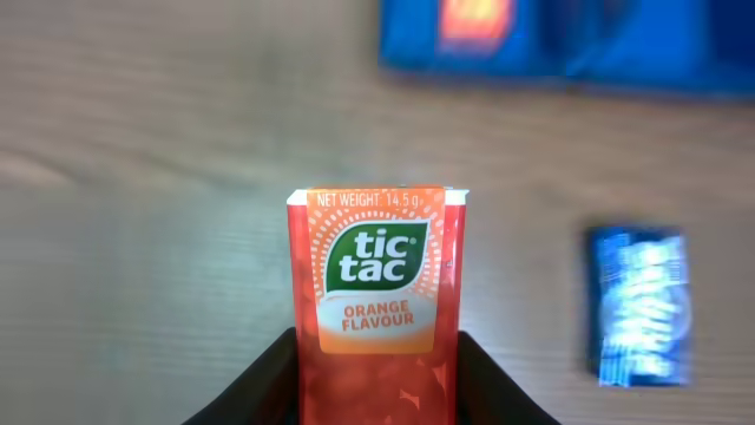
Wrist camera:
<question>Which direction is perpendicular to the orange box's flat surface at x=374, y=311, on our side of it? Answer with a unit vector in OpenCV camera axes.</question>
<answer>(-0.02, 0.06, -1.00)</answer>
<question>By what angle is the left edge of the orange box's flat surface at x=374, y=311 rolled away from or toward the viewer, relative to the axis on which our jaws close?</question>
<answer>1 degree toward.</answer>
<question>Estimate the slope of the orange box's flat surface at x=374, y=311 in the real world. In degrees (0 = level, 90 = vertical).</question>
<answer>13 degrees.</answer>
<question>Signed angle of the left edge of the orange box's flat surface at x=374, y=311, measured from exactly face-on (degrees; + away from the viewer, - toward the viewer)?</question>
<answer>2</answer>
